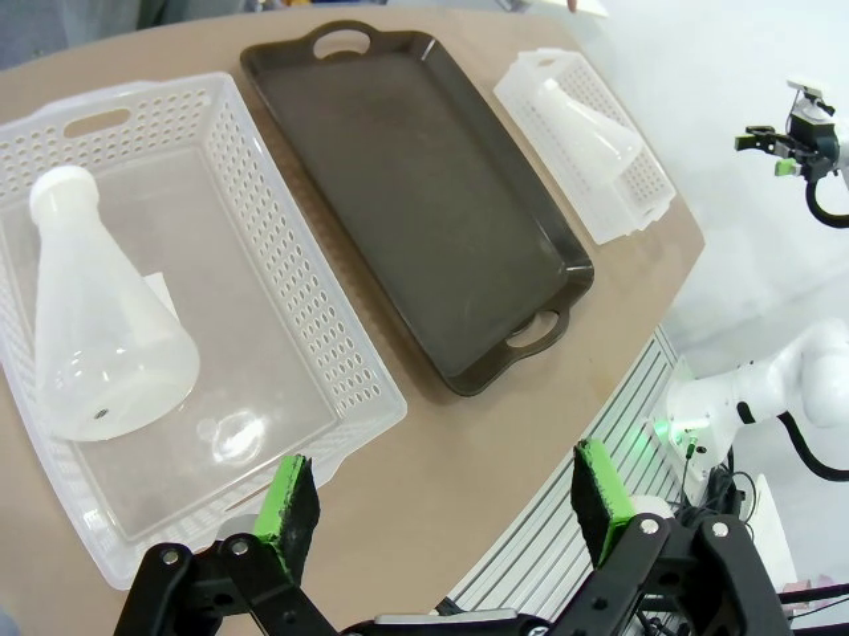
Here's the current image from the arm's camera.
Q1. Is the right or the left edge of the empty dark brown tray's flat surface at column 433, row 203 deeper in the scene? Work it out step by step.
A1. Normal (right, down, forward): [0.53, -0.31, -0.79]
Result: The right edge

